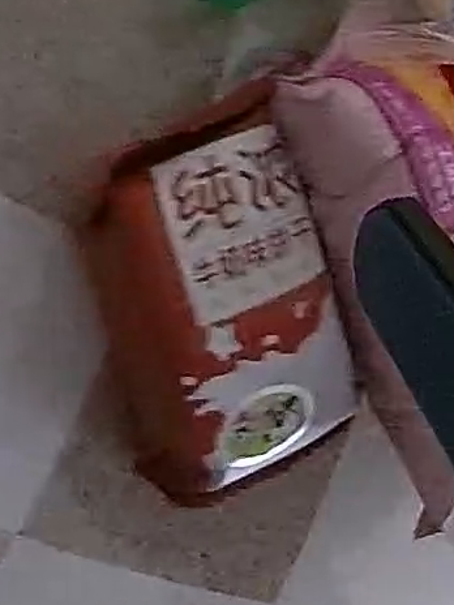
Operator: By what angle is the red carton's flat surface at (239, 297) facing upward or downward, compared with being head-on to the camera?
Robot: 0°
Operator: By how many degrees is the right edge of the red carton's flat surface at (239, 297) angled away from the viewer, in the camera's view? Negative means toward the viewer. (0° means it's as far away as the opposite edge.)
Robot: 32
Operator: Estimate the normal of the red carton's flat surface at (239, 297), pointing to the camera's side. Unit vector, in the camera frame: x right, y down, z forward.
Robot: x=0.52, y=0.01, z=-0.85
